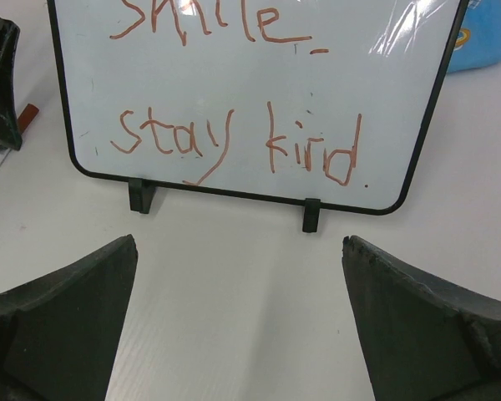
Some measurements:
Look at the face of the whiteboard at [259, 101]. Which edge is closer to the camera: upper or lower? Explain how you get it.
Normal (right, down, forward): (-0.12, 0.44, -0.89)
Result: upper

